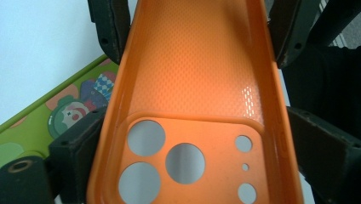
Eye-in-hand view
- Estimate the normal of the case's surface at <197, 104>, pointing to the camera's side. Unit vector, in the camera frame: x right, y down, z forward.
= [0.02, -0.41, -0.91]
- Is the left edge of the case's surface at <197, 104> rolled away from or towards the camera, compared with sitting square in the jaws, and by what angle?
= towards by 1 degree
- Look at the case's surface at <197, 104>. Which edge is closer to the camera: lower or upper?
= lower
